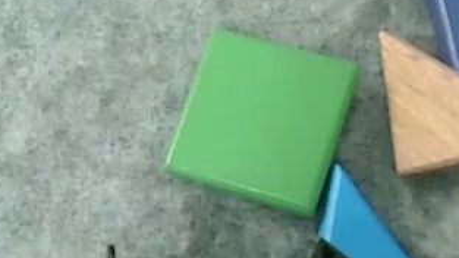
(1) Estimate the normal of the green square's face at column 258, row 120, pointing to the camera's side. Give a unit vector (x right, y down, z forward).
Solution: x=-0.04, y=-0.25, z=-0.97
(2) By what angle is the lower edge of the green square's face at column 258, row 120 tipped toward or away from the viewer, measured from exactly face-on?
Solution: Toward by 15 degrees.
